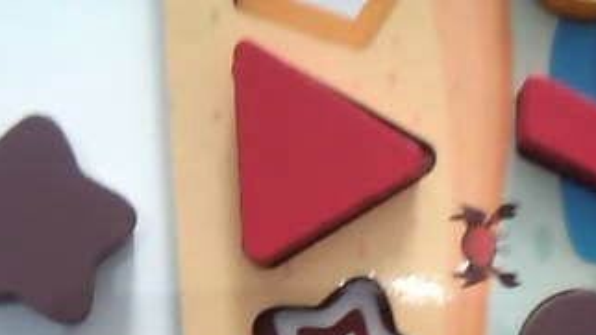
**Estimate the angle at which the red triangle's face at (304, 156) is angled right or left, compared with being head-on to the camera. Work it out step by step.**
Normal (right, down, forward): [-0.12, -0.17, -0.98]
Result: 7° left

